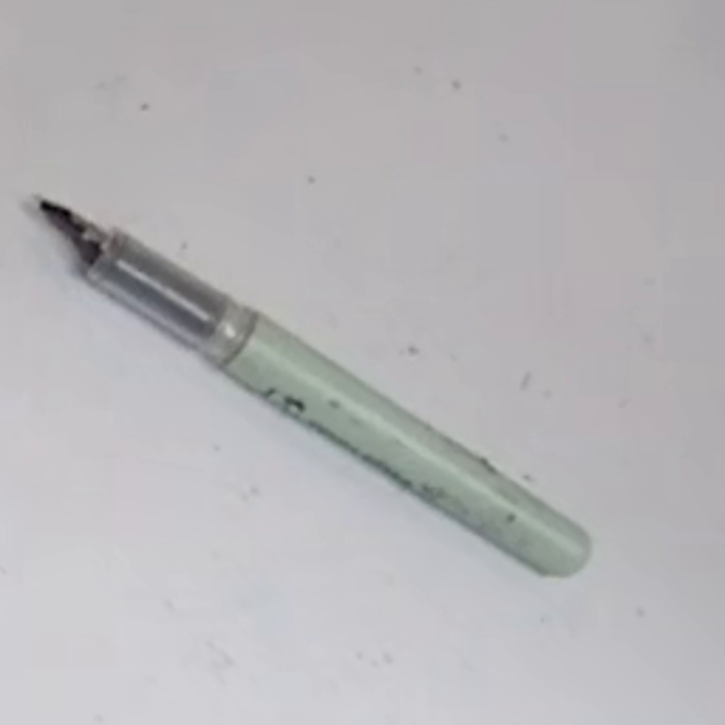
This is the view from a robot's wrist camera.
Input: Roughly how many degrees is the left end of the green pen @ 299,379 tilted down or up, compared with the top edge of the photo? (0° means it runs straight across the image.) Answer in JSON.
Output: {"direction": "up", "degrees": 33}
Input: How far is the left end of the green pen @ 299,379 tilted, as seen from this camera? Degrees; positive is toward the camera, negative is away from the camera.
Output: 16
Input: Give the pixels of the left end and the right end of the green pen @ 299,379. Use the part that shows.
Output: 34,207 and 583,564
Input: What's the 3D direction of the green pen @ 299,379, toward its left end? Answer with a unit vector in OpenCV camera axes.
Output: x=-0.80, y=-0.52, z=-0.29
